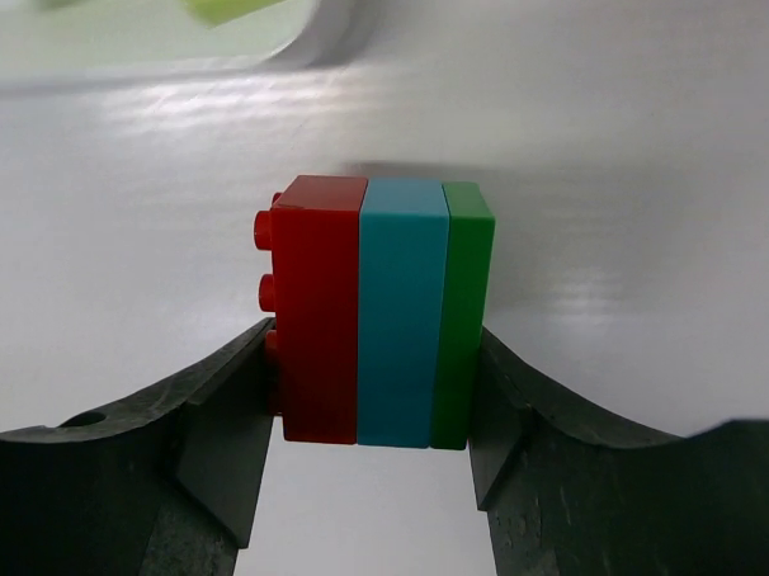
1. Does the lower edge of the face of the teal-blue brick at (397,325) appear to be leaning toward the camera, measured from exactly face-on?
No.
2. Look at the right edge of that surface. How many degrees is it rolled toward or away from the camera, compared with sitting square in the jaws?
2° toward.
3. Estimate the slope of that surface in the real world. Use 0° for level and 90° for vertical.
3°.
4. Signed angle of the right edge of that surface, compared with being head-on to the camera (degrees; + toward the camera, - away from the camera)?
2
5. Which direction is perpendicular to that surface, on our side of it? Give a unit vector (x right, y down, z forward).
[-0.05, 0.42, -0.91]
